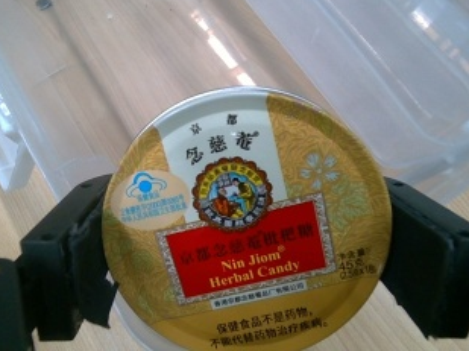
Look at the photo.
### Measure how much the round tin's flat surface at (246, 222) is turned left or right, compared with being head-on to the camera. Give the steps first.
Normal (right, down, forward): (0.06, 0.25, -0.97)
Result: 5 degrees right

